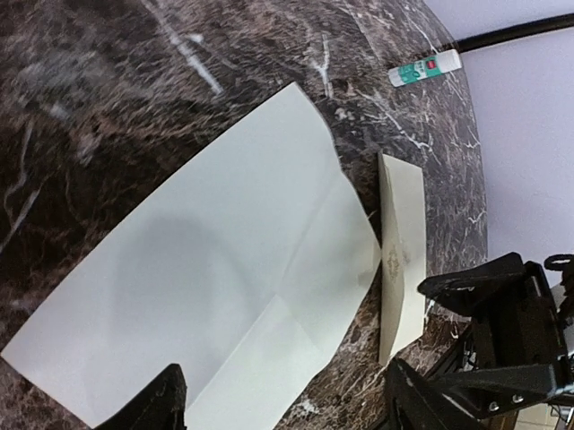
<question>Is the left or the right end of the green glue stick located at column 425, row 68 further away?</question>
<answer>The left end</answer>
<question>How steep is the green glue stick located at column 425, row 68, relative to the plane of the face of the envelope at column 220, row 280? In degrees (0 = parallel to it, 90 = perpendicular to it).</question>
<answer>88 degrees</answer>
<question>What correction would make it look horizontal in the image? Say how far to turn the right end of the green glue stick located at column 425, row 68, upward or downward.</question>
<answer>Turn it 17 degrees downward</answer>
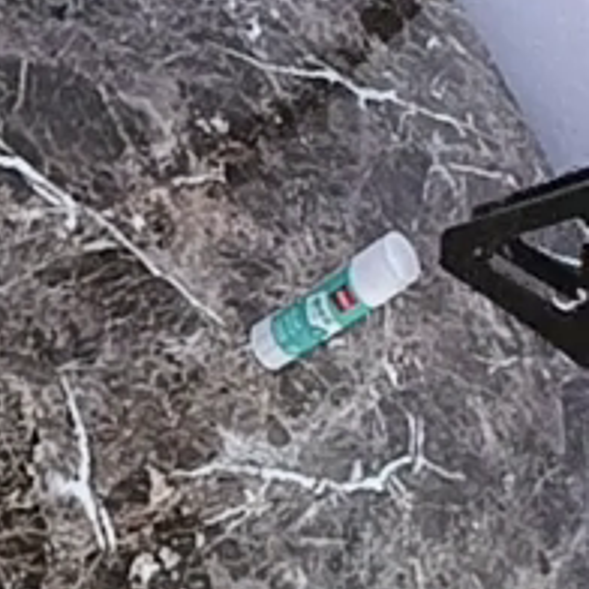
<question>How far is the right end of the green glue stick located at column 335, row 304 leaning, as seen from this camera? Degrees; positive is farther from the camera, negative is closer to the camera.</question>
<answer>-31</answer>
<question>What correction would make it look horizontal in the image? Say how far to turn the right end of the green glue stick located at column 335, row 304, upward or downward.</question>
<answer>Turn it 35 degrees downward</answer>
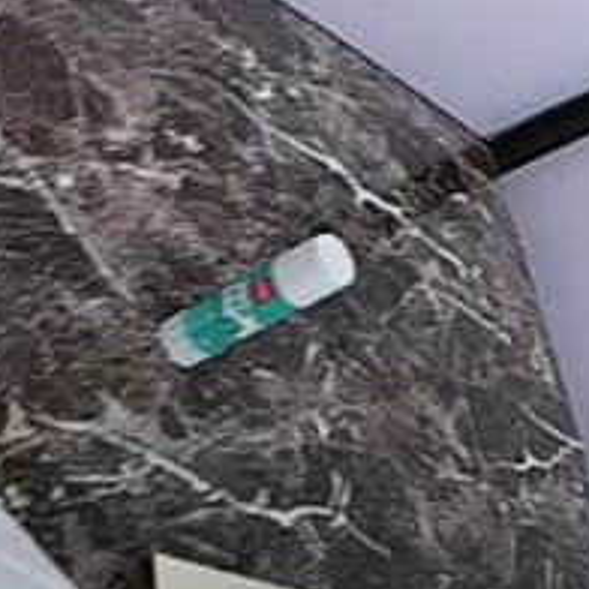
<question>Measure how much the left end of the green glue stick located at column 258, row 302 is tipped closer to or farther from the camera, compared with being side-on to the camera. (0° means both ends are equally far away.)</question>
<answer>31 degrees farther from the camera</answer>
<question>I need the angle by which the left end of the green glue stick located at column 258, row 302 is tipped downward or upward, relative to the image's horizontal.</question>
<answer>28 degrees downward</answer>
